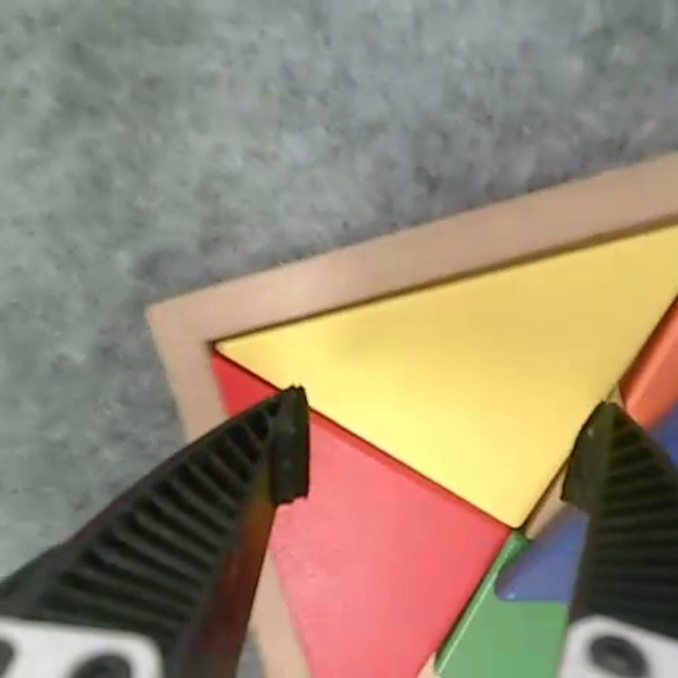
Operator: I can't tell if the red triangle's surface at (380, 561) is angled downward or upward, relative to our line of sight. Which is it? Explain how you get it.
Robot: Normal (right, down, forward): [-0.20, 0.22, -0.95]
Result: Downward.
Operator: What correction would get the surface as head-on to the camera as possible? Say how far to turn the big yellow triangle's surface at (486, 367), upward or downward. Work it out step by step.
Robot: Normal (right, down, forward): [-0.21, 0.20, -0.96]
Result: Turn it 14 degrees upward.
